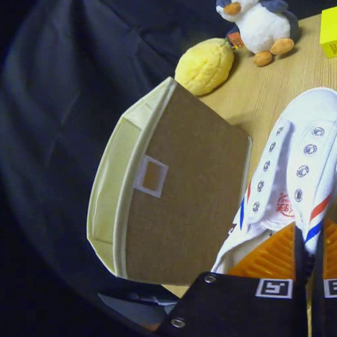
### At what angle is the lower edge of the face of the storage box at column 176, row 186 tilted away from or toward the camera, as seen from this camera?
Toward by 2 degrees.

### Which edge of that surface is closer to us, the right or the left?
Left.

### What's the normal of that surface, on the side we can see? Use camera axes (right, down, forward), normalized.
(0.52, -0.09, -0.85)

